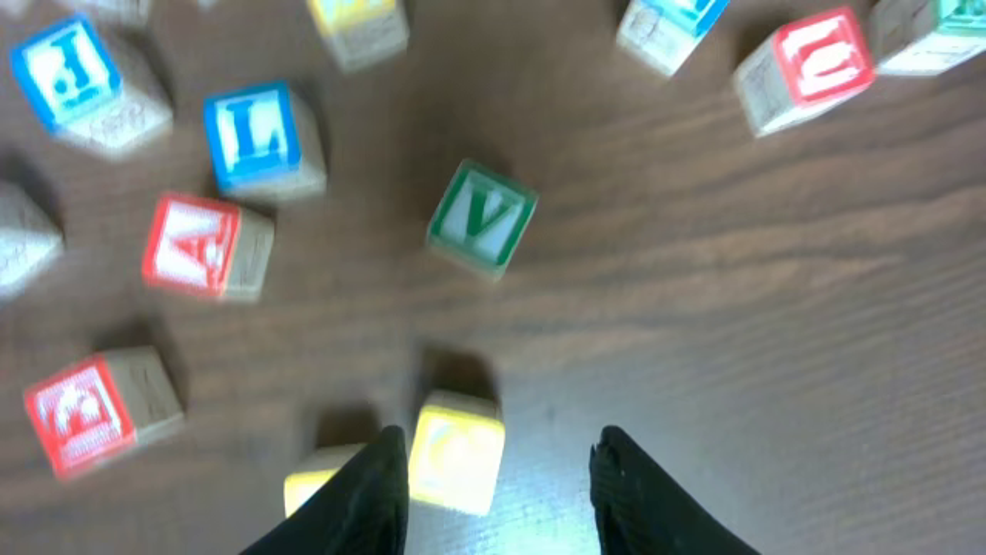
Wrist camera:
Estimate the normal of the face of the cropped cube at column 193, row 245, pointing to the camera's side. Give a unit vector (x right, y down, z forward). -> [0.03, -0.03, -1.00]
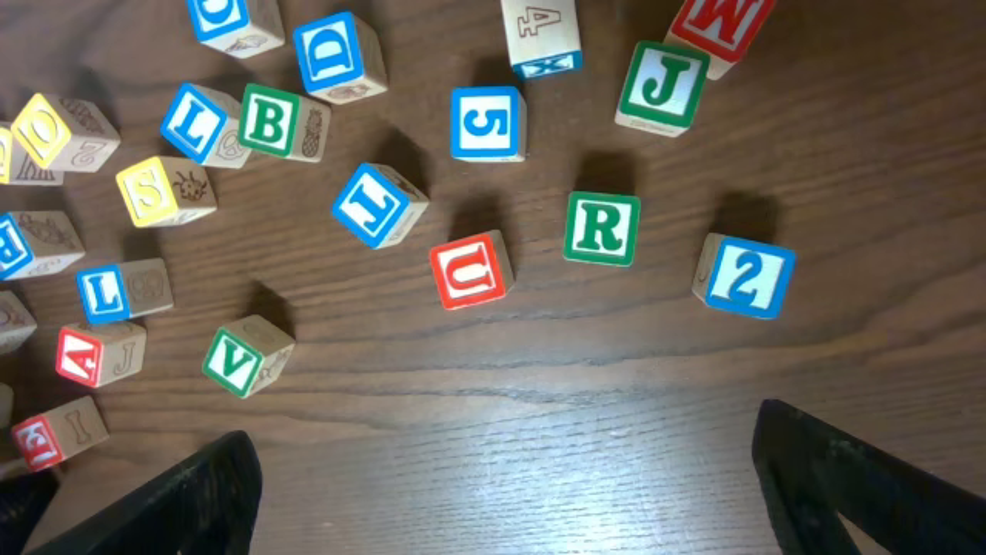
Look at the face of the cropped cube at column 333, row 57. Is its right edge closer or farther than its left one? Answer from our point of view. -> Closer.
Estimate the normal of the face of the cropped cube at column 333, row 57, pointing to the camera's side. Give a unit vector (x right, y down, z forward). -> [-0.19, 0.15, -0.97]
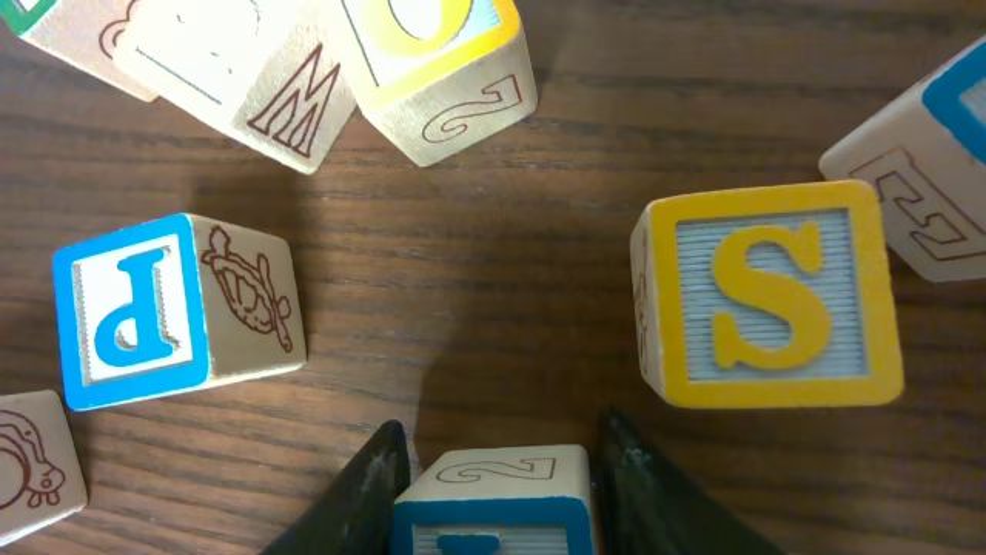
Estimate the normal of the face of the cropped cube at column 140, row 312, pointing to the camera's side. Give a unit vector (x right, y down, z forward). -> [-0.18, -0.08, -0.98]
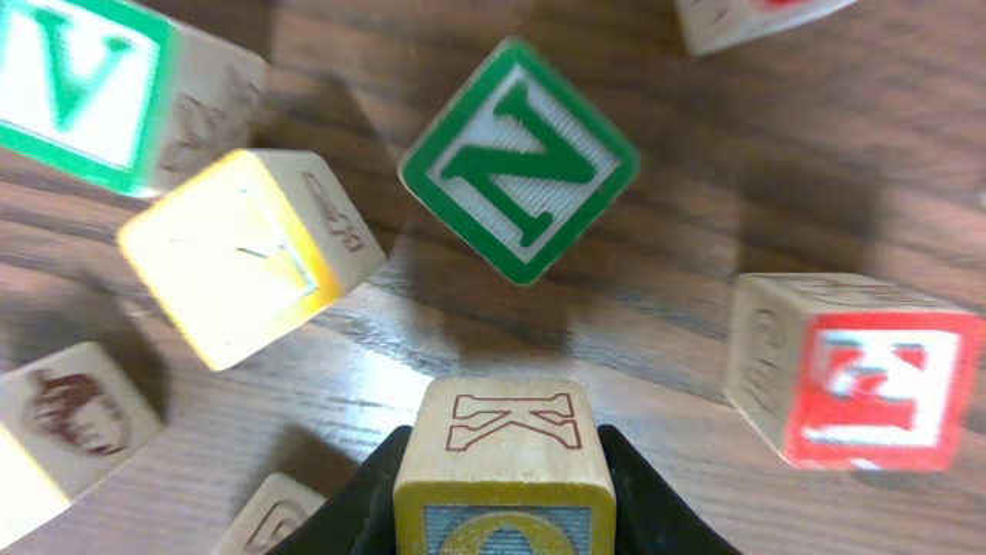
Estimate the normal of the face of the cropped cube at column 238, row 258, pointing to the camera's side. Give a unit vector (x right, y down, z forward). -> [-0.02, 0.23, -0.97]
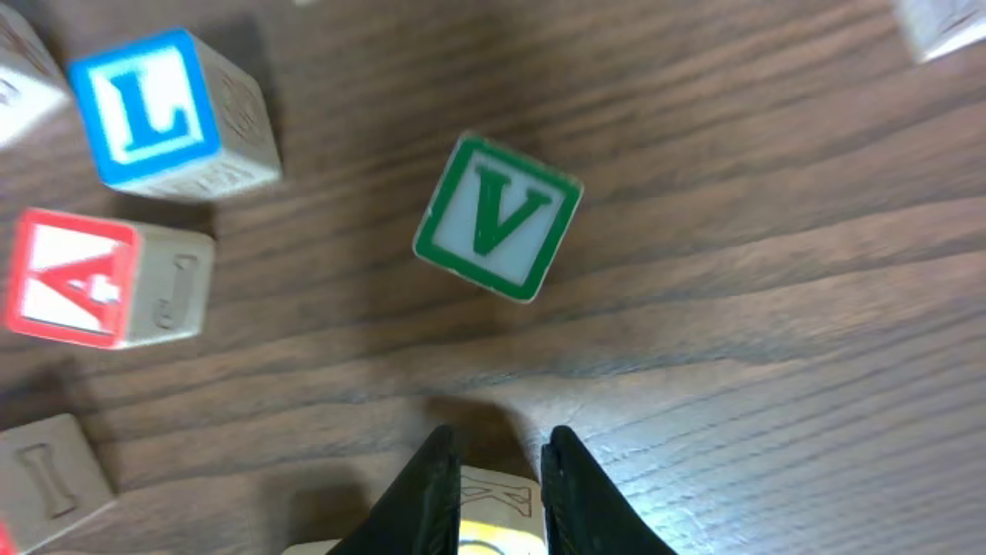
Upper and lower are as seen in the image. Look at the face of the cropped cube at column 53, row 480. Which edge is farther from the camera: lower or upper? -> The upper edge.
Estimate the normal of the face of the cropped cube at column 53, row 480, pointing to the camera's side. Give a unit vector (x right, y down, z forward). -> [0.89, -0.46, -0.01]
